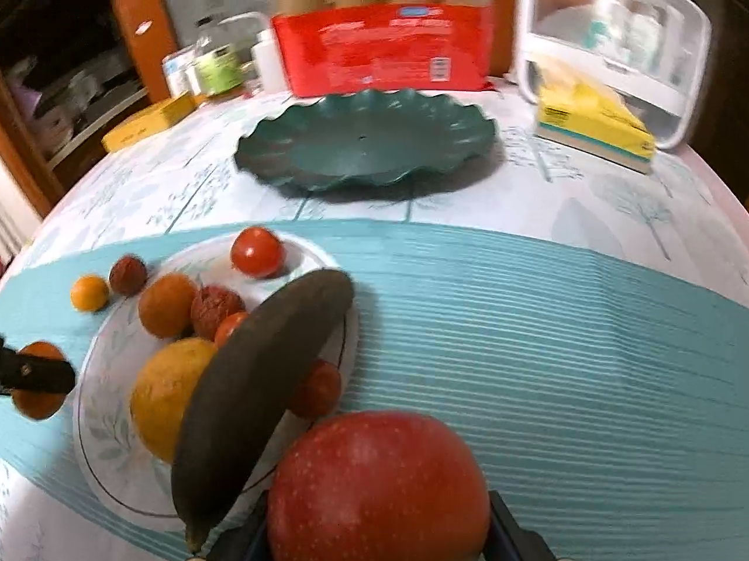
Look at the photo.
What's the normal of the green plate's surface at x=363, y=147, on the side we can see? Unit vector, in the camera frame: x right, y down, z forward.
(-0.10, -0.67, -0.73)
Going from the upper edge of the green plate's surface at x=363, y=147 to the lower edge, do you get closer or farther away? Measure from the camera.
closer
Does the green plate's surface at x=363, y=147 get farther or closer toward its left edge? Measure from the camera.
farther
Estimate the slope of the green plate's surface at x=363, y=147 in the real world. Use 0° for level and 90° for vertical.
1 deg
